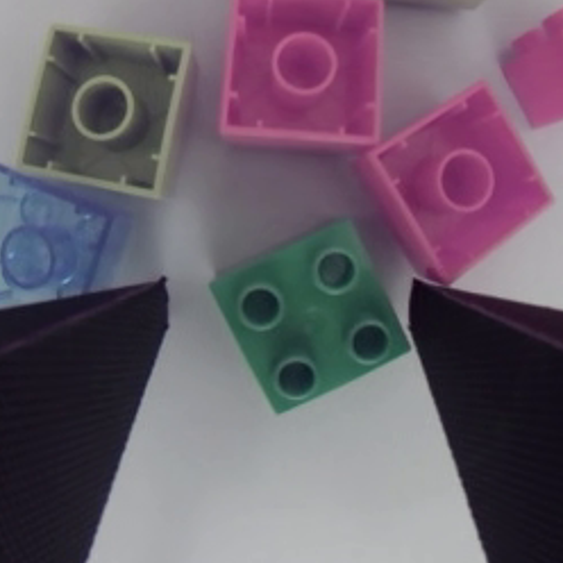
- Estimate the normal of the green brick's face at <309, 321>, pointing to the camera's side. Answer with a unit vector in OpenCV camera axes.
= x=-0.01, y=0.05, z=-1.00
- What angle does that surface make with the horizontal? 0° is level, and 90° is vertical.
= 6 deg.
